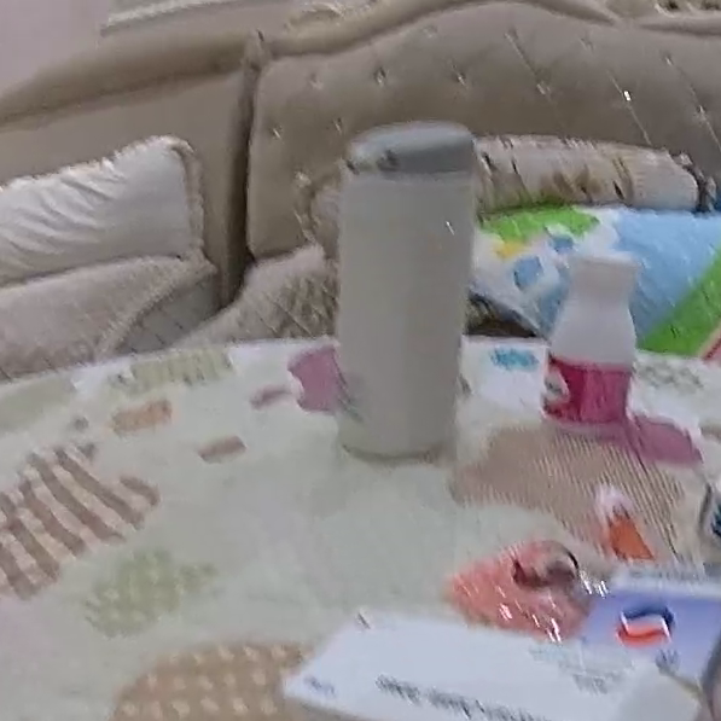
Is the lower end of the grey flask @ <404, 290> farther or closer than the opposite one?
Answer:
Farther.
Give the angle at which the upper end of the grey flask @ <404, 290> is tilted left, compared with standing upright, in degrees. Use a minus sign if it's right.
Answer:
0
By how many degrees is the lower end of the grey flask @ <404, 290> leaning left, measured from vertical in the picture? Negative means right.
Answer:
2
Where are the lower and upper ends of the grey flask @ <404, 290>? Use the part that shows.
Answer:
<399, 460> and <413, 123>
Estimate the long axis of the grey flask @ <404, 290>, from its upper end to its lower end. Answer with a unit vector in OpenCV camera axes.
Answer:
[0.02, 0.93, 0.36]
